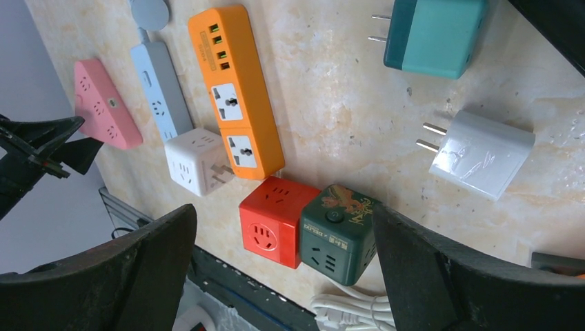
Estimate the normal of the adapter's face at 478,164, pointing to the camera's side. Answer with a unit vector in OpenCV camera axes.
(-0.62, 0.38, -0.69)
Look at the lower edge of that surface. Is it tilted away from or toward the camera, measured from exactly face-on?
Away.
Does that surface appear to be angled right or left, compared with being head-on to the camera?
Left.
